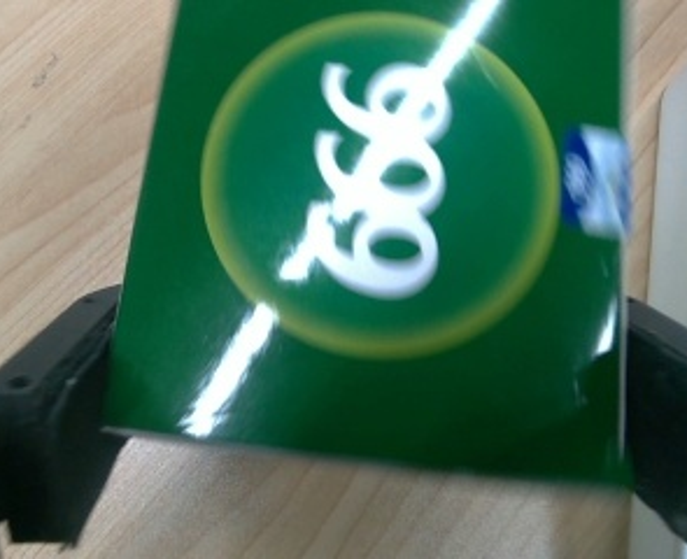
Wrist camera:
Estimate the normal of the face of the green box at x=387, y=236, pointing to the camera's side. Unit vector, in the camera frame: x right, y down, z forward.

[0.06, -0.12, -0.99]

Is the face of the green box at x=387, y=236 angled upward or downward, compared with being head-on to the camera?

Upward.

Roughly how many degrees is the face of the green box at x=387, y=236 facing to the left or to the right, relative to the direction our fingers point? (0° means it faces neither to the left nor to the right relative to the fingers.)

To the left by 3 degrees.

